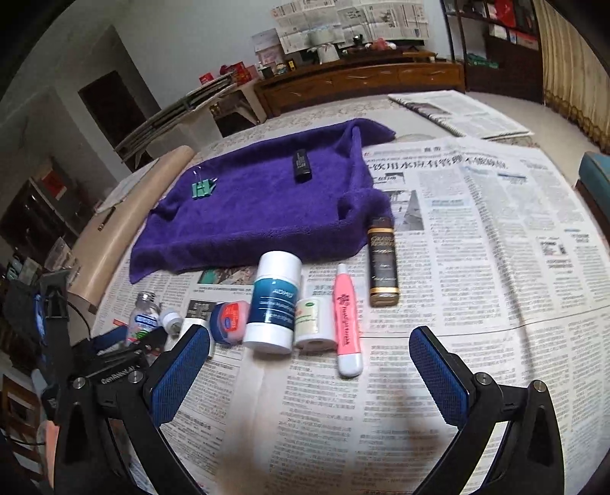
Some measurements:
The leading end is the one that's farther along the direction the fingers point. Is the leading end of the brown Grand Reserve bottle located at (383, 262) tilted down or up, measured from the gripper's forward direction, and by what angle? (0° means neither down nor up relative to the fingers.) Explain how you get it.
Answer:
Ends: upper (380, 217); lower (383, 306)
Axis, lower to upper (right, down, forward): [0.14, -0.83, 0.54]
Fingers: [0.02, -0.20, 0.98]
Result: Up by 45°.
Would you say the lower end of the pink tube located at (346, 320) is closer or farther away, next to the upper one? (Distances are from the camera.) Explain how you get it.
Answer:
Ends: lower (350, 377); upper (341, 263)
Axis, upper to lower (right, down, forward): [0.00, 0.77, -0.64]
Result: Closer.
